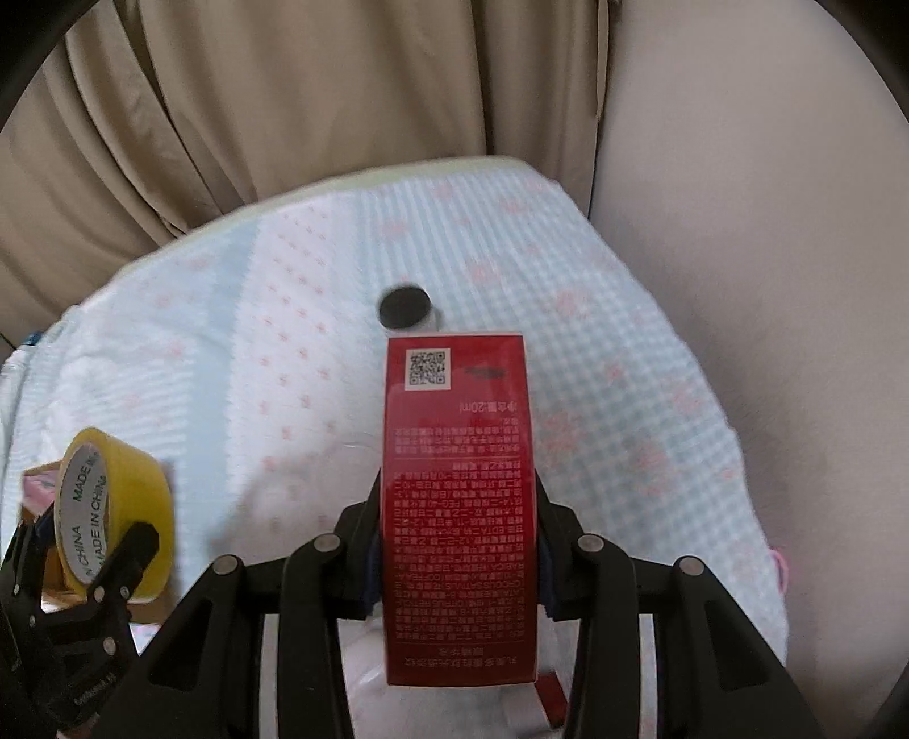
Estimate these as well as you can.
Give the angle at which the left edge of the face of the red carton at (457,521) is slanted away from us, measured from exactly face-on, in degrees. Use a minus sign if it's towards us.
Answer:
1
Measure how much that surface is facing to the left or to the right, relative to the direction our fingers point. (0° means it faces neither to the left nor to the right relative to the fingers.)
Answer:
2 deg left
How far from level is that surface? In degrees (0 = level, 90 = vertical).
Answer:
8 deg
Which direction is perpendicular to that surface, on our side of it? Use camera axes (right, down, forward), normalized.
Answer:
[-0.02, -0.39, -0.92]
